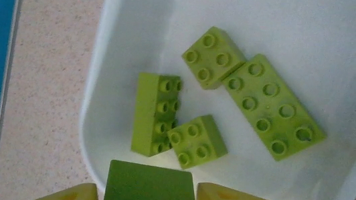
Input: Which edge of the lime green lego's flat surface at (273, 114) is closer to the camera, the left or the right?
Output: the right edge
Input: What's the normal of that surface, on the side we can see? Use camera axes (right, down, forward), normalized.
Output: (-0.54, 0.05, -0.84)
